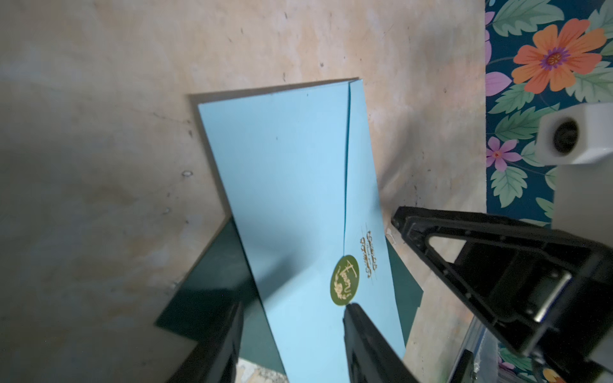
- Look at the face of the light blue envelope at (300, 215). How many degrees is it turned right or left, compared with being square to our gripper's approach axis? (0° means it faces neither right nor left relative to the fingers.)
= 40° right
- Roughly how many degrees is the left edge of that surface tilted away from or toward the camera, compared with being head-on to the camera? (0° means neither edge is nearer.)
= 39° toward
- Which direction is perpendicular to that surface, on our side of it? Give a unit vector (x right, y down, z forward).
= x=0.65, y=0.06, z=-0.76
